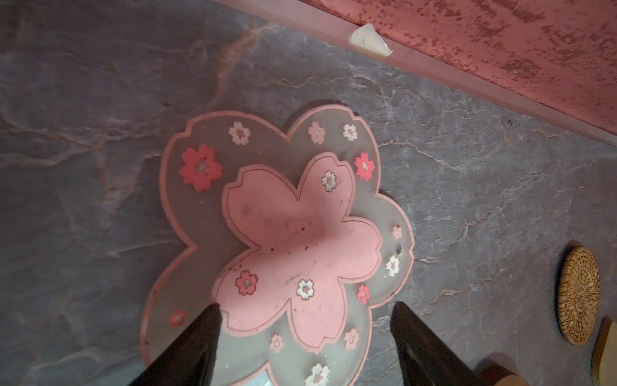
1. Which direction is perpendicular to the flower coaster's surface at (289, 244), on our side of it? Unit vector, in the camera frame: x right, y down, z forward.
x=0.42, y=-0.03, z=-0.91
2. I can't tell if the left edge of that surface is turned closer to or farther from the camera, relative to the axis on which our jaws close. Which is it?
Closer
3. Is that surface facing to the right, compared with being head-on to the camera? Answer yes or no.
Yes
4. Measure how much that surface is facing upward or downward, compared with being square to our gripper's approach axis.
Up by 29 degrees
